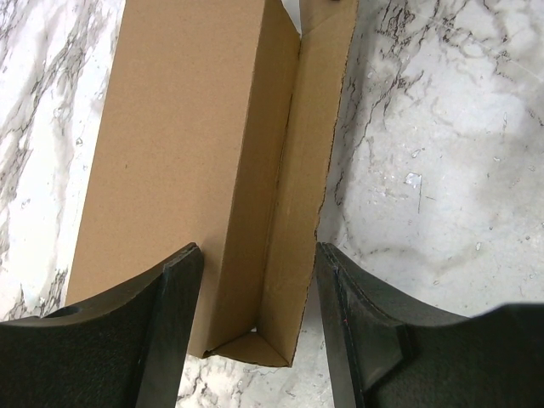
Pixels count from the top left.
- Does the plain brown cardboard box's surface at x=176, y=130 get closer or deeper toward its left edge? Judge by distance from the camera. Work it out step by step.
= Normal (right, down, forward): [-0.37, -0.14, -0.92]
Result: Deeper
